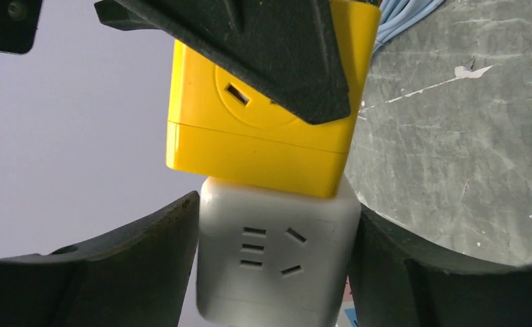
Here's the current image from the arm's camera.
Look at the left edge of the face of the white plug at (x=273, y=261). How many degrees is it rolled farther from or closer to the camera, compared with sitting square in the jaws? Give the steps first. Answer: Normal (right, down, forward): (-0.08, 0.24, -0.97)
Line between the fingertips: (1.00, 0.01, -0.06)
Result: Farther from the camera by 1 degree
